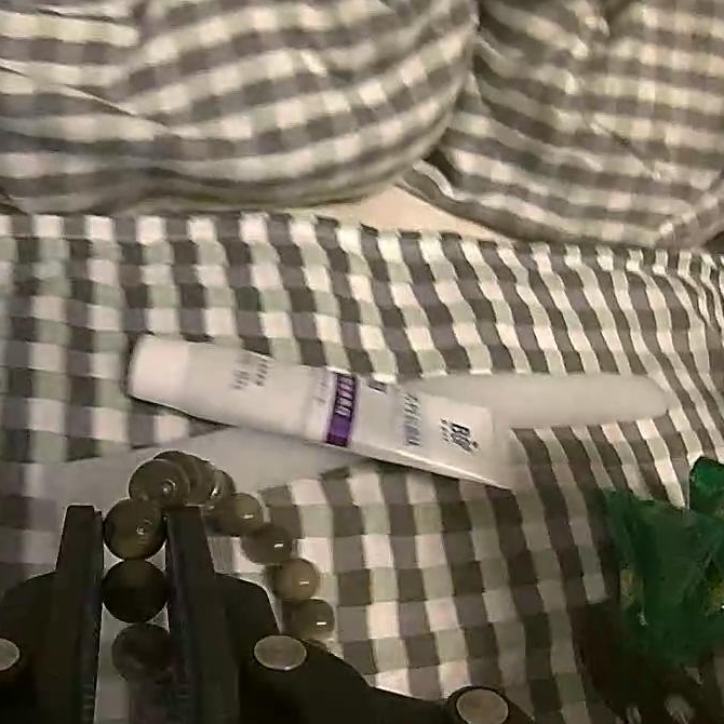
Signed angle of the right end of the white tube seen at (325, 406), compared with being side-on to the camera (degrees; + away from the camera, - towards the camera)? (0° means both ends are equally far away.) 10
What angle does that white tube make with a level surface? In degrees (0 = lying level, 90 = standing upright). 2 degrees
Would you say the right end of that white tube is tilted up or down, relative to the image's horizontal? Down
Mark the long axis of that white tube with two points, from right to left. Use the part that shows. (518, 451) and (130, 361)
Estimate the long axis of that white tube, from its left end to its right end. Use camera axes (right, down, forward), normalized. x=0.96, y=0.22, z=0.19
